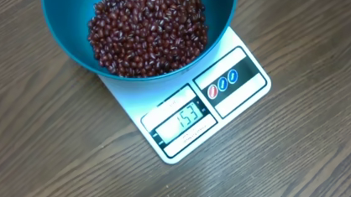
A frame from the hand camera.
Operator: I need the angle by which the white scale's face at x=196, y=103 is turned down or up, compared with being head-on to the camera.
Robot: 8° up
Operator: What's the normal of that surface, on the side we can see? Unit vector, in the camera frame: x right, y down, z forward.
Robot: [0.05, -0.15, -0.99]
